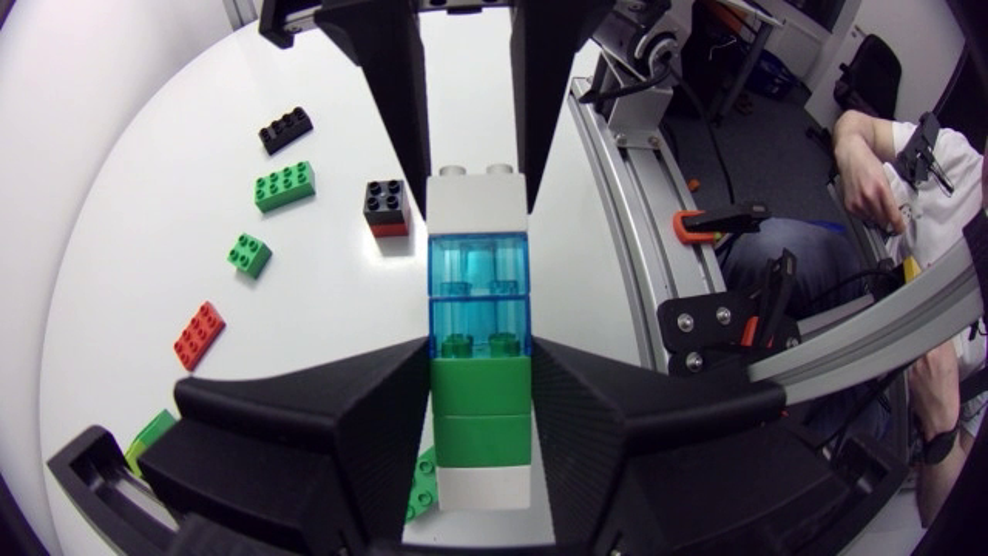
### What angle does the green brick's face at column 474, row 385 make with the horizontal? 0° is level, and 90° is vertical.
18 degrees

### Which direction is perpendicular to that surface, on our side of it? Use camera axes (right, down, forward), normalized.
(0.03, -0.10, -0.99)

